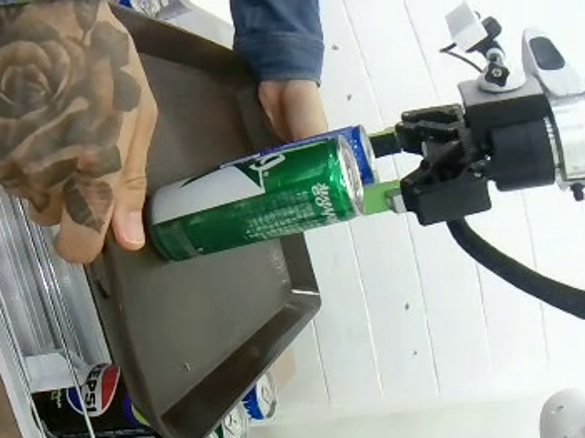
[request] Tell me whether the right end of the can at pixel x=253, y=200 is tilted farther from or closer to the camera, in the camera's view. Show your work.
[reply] Ends: right x=359, y=170; left x=148, y=234
Axis, left to right (right, down, forward): [0.93, -0.27, -0.26]
Result: Closer to the camera
